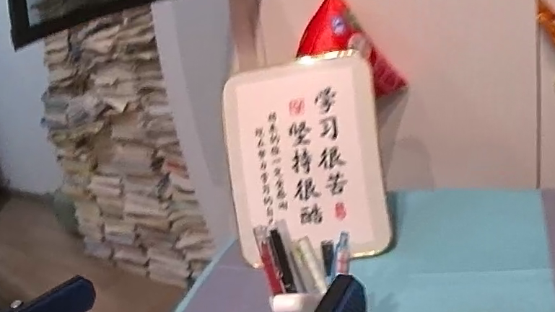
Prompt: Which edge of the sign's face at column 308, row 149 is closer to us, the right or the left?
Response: right

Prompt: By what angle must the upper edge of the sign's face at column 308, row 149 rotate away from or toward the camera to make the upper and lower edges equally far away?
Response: turn it toward the camera by 2°

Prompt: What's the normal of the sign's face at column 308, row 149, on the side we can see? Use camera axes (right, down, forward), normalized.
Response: [-0.28, -0.02, -0.96]

